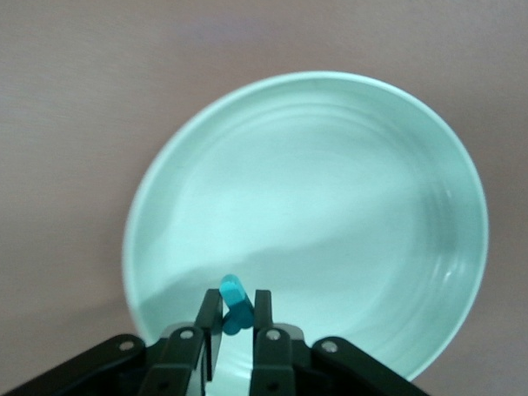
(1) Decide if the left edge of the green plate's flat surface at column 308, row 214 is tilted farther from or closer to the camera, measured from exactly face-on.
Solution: closer
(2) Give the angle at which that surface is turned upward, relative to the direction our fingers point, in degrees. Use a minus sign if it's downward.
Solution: -6
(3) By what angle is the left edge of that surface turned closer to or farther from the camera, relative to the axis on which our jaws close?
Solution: closer by 6°
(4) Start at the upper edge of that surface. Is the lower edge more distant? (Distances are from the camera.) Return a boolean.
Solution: true
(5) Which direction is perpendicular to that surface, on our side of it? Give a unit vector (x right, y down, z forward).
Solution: (0.12, 0.24, -0.96)
